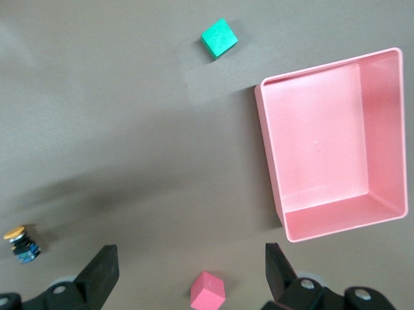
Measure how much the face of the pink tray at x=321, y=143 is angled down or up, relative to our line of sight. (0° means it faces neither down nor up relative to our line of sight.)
13° down
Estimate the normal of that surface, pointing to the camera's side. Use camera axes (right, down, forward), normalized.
x=0.02, y=0.25, z=-0.97
